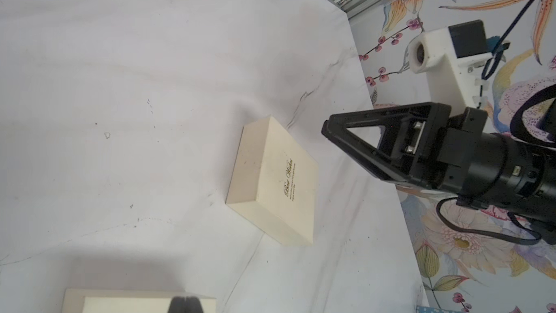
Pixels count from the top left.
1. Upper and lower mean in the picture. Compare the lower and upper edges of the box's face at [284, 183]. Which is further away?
upper
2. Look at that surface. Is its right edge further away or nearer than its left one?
further away
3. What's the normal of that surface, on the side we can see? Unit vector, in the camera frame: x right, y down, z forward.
x=0.82, y=-0.25, z=-0.52
